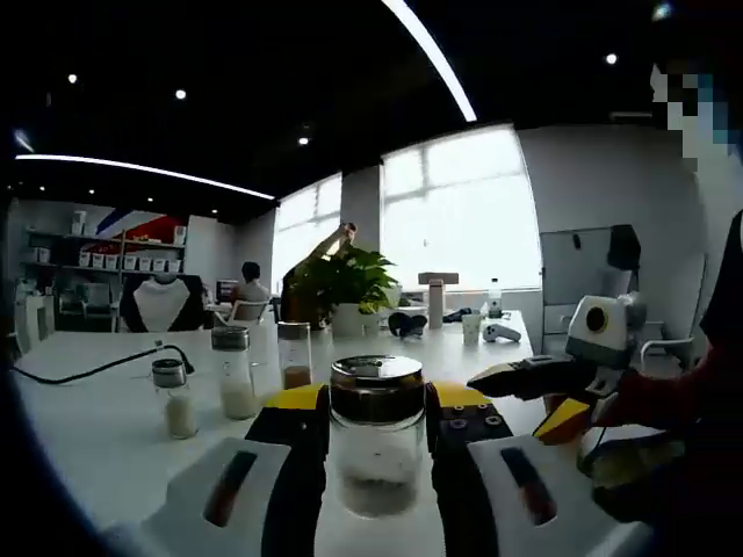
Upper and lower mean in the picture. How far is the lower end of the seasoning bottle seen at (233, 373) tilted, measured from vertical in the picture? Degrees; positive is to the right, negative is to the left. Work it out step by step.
Ends: lower (243, 418); upper (228, 326)
Result: 9
